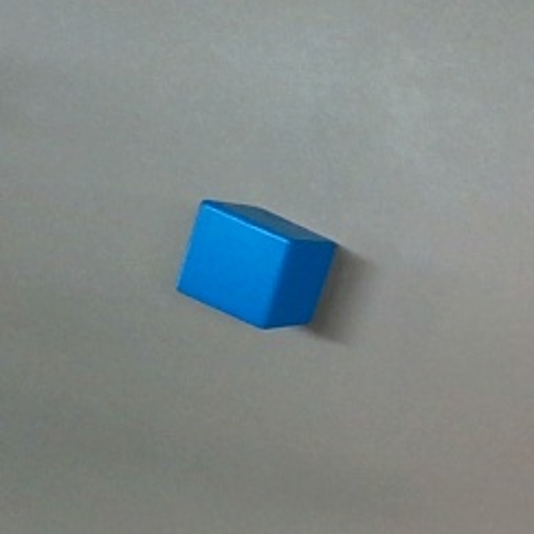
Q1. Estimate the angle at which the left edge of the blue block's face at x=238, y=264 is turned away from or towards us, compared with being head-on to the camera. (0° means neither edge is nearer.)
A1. Away from us by 30°

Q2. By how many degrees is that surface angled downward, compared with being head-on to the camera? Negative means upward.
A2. 2

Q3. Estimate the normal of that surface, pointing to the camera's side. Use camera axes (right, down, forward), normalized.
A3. x=-0.48, y=0.03, z=-0.88

